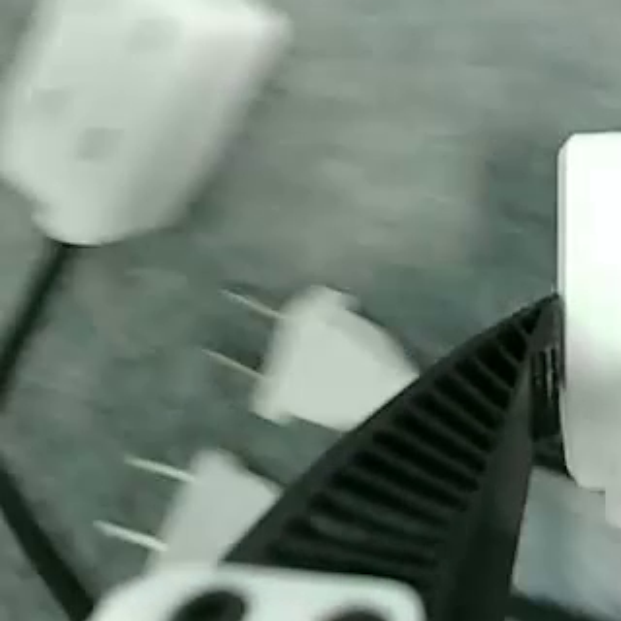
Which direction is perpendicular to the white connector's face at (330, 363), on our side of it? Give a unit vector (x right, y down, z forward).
[-0.51, 0.22, -0.83]

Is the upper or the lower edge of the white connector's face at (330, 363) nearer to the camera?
upper

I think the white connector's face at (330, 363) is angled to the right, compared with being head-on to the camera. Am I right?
no

